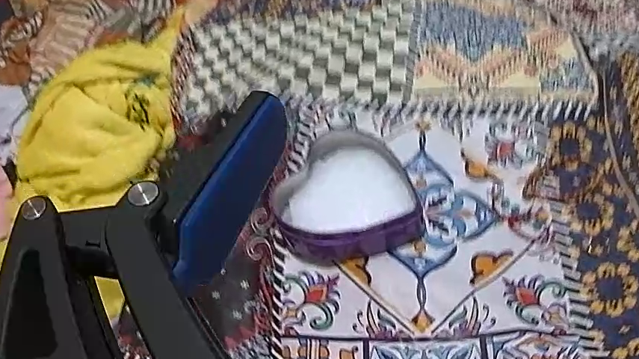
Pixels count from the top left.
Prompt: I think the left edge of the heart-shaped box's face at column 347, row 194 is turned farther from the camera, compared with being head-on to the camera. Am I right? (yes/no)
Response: Yes.

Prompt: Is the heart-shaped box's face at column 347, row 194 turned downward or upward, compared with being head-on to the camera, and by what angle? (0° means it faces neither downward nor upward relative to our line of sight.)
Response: 34° up.

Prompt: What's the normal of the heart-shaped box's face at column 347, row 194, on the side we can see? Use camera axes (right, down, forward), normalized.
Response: [-0.16, -0.59, -0.79]

